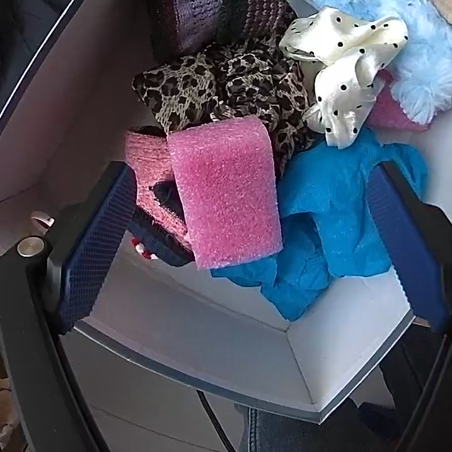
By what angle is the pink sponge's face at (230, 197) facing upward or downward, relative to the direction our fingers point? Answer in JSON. {"direction": "up", "degrees": 4}
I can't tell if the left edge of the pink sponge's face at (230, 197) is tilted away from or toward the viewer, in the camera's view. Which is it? Toward.
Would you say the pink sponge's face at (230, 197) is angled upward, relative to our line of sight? No.
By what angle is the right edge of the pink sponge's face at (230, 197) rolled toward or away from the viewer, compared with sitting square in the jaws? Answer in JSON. {"direction": "away", "degrees": 16}
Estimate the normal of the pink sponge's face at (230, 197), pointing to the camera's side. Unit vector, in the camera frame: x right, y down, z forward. (0.23, 0.55, -0.80)
